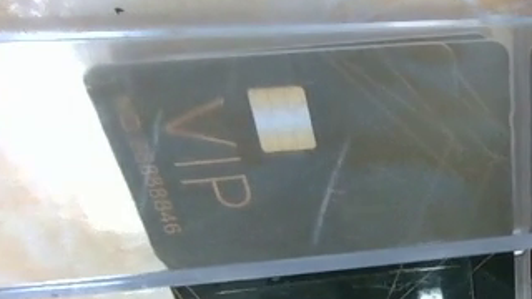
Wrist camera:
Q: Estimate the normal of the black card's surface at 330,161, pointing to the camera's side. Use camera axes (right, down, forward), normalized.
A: [-0.17, 0.32, -0.93]
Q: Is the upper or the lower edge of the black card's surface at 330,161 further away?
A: The lower edge.
